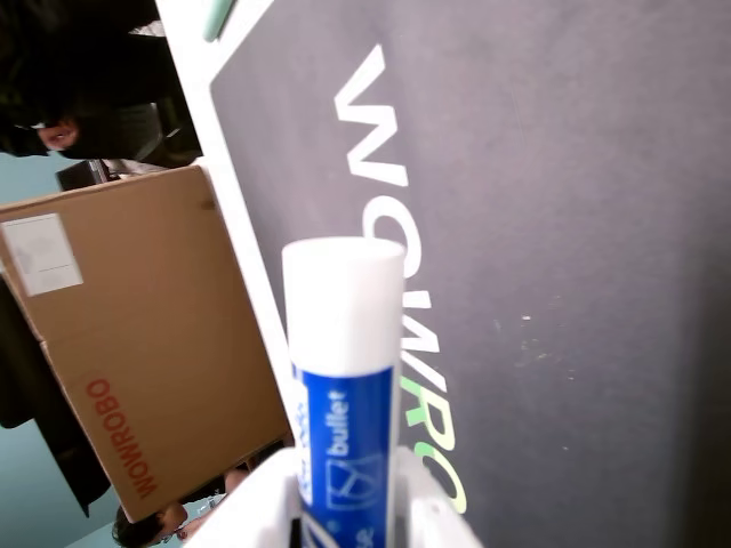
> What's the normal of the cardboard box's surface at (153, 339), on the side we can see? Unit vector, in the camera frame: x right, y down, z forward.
[0.55, 0.12, -0.83]
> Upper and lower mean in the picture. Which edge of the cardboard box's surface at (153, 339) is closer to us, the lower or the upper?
the upper edge
